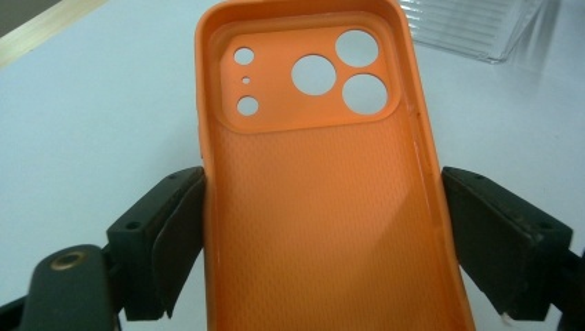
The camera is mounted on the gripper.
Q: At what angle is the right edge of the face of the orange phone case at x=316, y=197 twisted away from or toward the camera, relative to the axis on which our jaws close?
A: 1° toward
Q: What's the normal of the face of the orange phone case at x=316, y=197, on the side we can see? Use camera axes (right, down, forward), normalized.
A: (-0.01, -0.22, -0.98)
